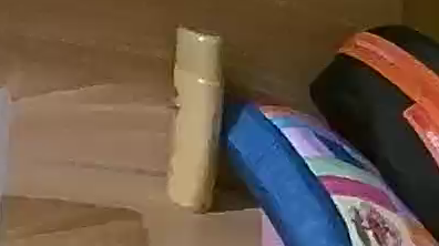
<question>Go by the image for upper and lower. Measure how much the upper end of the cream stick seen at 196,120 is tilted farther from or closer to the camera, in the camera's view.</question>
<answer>Closer to the camera by 16 degrees.</answer>
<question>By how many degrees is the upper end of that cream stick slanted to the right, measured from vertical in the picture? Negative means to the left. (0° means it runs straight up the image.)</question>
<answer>3</answer>
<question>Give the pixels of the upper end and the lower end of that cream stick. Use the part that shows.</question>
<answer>198,29 and 189,211</answer>
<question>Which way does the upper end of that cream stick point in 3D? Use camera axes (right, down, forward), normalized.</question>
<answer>(0.15, -0.95, -0.27)</answer>
